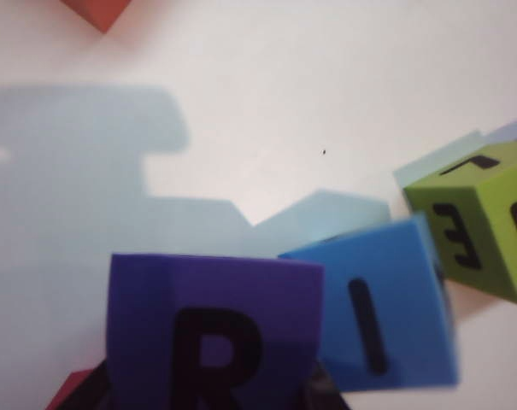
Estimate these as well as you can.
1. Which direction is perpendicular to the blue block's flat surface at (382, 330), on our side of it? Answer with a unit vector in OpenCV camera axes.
(0.10, -0.03, -0.99)
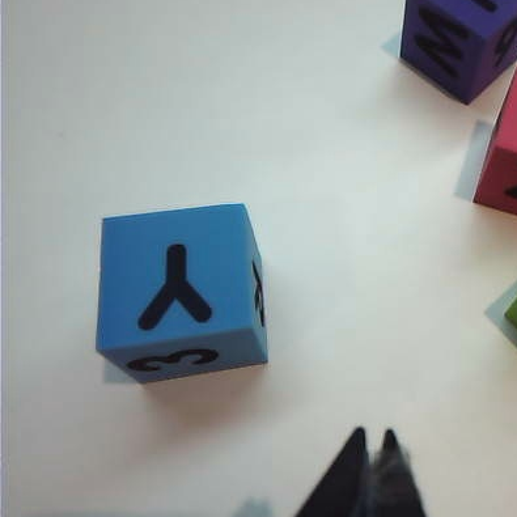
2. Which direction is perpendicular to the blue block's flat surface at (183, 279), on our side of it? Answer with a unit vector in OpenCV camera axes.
(-0.12, -0.40, -0.91)
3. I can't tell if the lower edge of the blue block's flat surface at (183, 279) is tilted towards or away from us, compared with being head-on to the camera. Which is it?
Towards
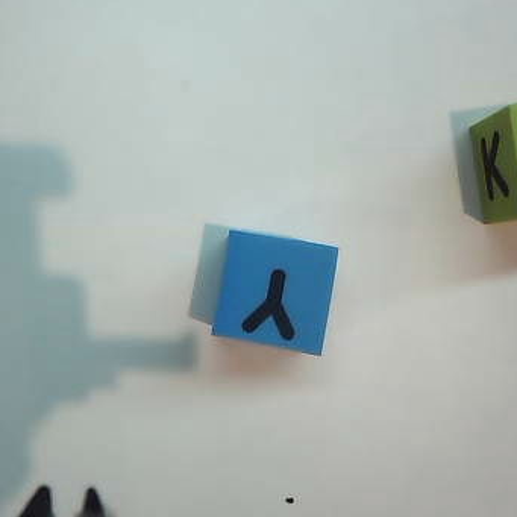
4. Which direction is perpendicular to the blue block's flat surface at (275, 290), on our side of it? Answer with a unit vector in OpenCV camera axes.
(0.05, -0.01, -1.00)
